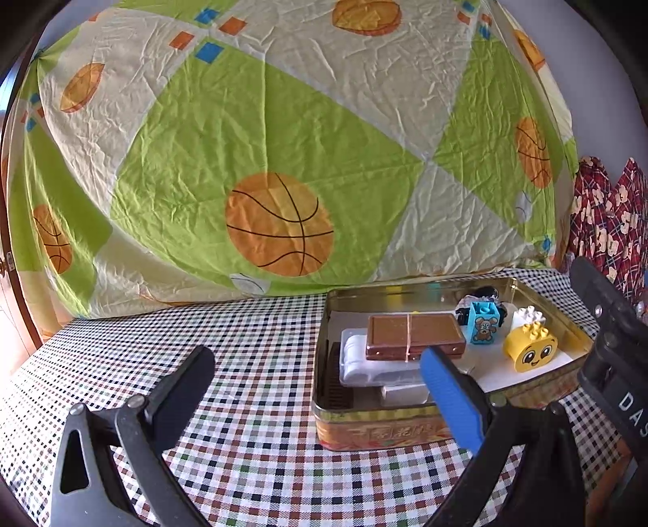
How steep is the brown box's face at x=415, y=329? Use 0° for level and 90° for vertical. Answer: 6 deg
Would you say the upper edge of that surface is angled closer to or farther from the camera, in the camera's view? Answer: farther
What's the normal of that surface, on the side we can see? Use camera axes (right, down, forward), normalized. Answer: x=-0.14, y=-0.91, z=-0.40
